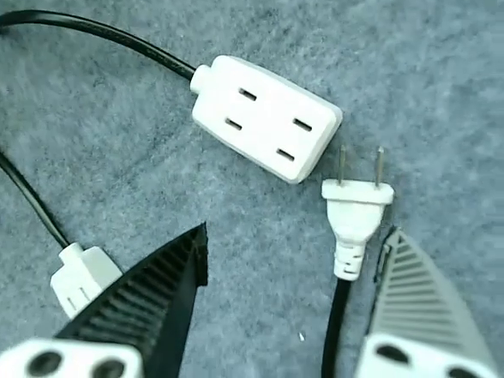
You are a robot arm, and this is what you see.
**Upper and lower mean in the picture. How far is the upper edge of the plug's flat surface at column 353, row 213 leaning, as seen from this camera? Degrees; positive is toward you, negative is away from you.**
5

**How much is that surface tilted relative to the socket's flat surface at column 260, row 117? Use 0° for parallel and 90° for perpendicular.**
11 degrees

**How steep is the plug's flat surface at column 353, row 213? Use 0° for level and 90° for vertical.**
15 degrees

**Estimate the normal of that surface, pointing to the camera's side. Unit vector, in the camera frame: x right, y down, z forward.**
(-0.31, 0.03, -0.95)

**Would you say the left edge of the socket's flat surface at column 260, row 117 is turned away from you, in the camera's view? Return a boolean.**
true

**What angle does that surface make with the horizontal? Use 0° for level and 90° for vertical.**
4 degrees

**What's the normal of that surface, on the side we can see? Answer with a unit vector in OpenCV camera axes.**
(-0.34, 0.21, -0.92)

